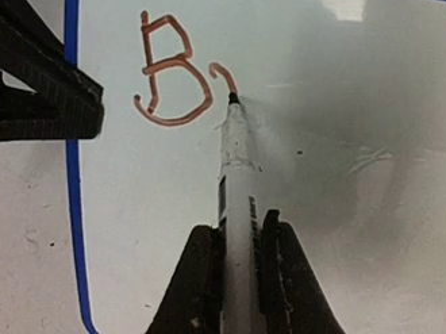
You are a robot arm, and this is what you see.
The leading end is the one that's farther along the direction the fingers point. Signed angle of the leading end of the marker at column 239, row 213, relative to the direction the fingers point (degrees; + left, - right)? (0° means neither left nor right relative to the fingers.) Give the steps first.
Ends: upper column 235, row 93; lower column 242, row 333
Axis, lower to upper (right, down, forward): x=0.02, y=-0.50, z=0.87
Fingers: x=0.02, y=-0.72, z=0.70
Result: 1

